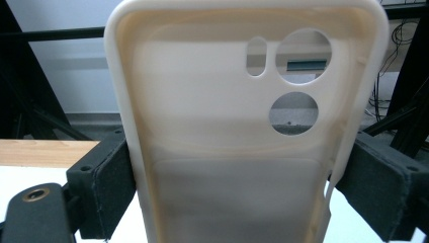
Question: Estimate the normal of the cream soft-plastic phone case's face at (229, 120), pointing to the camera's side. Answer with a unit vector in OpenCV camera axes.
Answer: (-0.01, 0.40, -0.92)

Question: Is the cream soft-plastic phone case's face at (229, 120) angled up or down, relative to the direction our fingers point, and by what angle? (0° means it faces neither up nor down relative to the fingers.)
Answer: 6° down

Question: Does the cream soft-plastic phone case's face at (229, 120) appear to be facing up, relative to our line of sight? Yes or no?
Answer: No

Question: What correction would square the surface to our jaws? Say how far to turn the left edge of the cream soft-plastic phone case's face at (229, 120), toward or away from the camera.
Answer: Turn it 1° toward the camera

